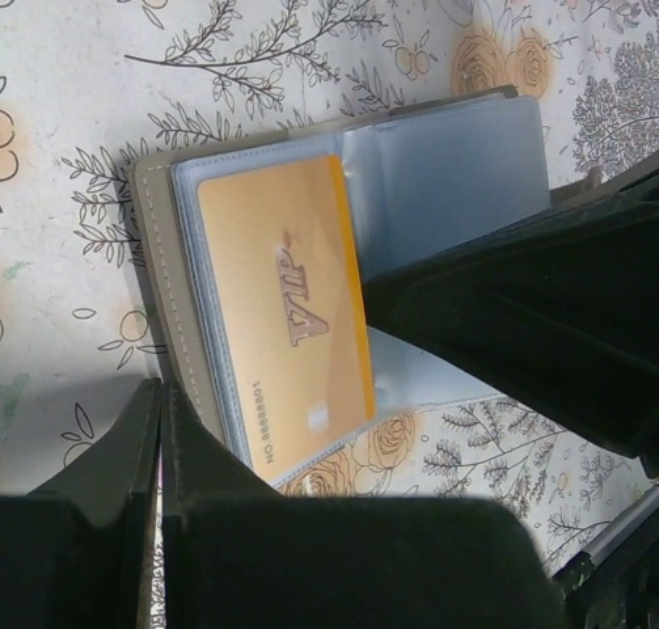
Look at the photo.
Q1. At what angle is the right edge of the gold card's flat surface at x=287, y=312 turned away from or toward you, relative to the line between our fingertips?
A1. Away by 27 deg

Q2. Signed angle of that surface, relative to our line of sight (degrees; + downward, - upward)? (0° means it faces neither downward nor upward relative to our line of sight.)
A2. 5

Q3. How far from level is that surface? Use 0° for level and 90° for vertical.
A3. 4 deg

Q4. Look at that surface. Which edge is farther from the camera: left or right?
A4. Right

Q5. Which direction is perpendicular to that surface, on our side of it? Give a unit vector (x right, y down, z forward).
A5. (0.68, 0.08, -0.73)

